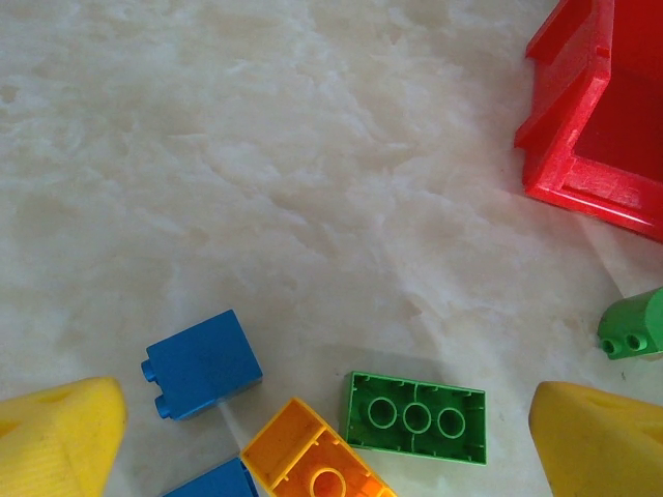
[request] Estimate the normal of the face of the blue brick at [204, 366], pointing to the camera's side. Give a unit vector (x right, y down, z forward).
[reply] x=0.15, y=-0.40, z=-0.90
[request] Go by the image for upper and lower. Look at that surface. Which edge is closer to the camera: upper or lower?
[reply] lower
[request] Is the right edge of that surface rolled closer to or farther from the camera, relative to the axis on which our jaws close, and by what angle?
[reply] 8 degrees farther
